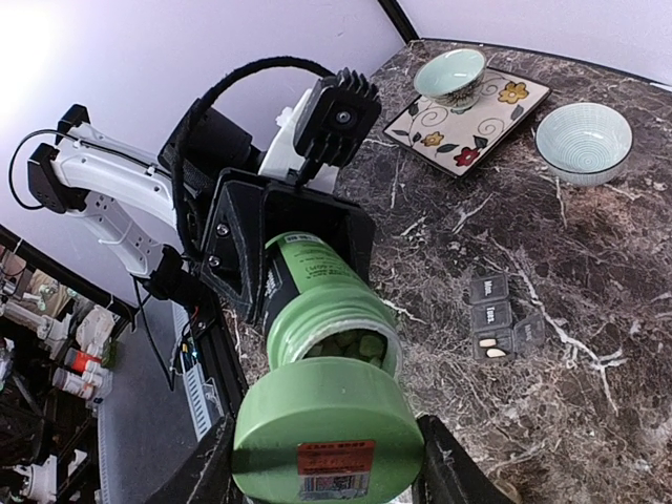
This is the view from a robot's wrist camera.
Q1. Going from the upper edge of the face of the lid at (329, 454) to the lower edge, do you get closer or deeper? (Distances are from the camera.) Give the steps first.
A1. Normal (right, down, forward): [0.10, 0.25, -0.96]
Result: Deeper

